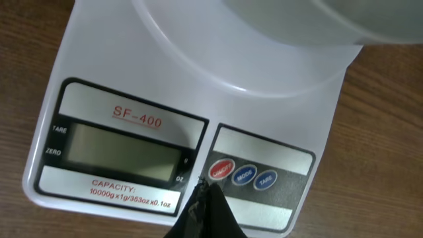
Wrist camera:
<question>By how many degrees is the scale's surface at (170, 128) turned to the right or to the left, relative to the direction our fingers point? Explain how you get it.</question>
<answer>Normal (right, down, forward): (0.26, 0.13, -0.96)
Fingers: (0.00, -0.44, 0.90)
Result: 16° to the right</answer>
